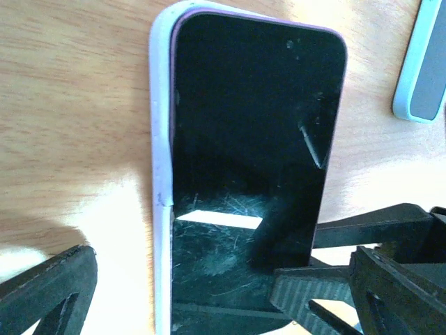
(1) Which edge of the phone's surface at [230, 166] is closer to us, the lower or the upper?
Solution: upper
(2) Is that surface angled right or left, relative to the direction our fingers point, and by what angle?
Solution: 18 degrees right
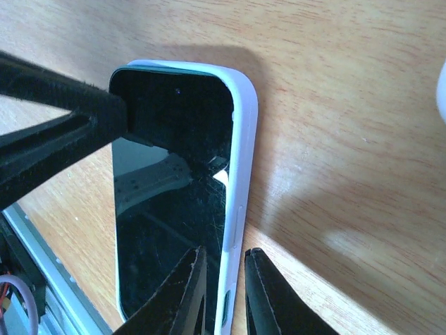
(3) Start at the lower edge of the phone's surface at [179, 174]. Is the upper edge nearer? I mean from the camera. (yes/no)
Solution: yes
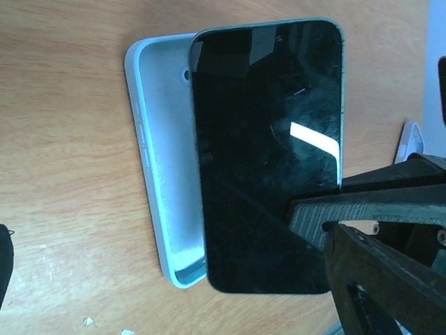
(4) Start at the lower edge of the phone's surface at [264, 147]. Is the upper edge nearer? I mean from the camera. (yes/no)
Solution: yes
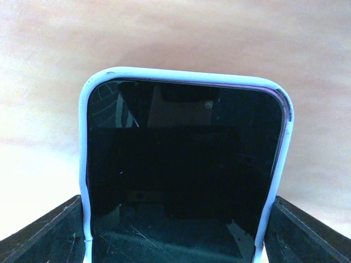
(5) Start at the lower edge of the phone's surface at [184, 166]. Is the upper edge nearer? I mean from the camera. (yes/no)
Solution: yes
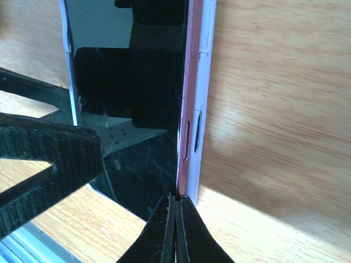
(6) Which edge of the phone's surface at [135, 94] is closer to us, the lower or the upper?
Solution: upper
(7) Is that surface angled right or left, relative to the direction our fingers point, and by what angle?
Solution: 30 degrees left
